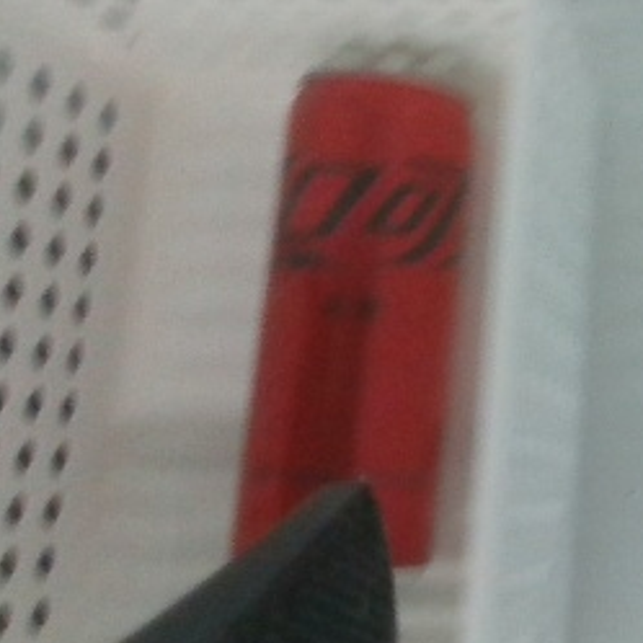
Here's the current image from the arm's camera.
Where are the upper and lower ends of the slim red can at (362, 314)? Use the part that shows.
(392, 72) and (330, 565)
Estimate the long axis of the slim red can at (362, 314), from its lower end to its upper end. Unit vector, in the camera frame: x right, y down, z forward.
[0.11, -0.99, 0.08]
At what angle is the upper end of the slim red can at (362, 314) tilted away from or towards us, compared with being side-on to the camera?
Away by 5°
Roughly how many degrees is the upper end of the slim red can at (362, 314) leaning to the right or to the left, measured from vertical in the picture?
Right by 7°
